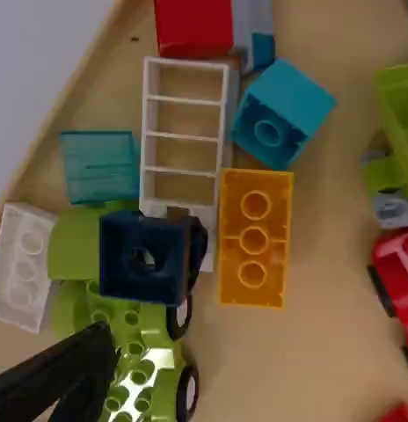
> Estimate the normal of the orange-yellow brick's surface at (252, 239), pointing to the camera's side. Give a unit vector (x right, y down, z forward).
x=-0.31, y=0.16, z=-0.94
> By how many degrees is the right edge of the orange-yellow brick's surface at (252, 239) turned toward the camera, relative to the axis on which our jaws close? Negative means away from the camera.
5
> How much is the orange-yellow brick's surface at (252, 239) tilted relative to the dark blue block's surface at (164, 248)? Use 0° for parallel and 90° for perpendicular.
2°
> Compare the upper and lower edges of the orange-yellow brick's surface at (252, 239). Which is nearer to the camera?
Upper
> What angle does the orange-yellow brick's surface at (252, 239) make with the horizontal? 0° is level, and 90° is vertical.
2°
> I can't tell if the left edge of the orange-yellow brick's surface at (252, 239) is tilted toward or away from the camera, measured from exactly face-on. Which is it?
Away
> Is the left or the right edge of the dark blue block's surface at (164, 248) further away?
Left
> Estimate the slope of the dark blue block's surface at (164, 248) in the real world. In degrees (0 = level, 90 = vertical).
3°
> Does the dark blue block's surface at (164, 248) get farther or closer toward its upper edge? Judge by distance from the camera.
Closer
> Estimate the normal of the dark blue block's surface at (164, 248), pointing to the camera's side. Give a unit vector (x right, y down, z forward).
x=-0.33, y=0.19, z=-0.93
